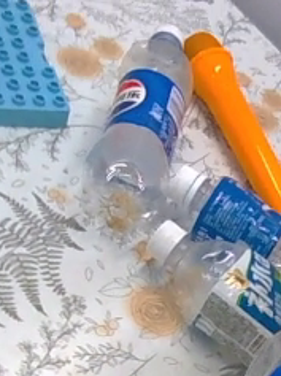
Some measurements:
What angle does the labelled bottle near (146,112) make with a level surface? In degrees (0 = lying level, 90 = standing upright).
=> 3°
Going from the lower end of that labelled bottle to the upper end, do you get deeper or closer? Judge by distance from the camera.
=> Deeper
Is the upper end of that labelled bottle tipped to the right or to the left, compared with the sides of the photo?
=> Right
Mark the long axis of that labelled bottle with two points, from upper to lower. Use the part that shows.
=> (172,26) and (123,192)
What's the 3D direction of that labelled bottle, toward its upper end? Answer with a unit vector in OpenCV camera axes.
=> (0.19, -0.64, 0.75)
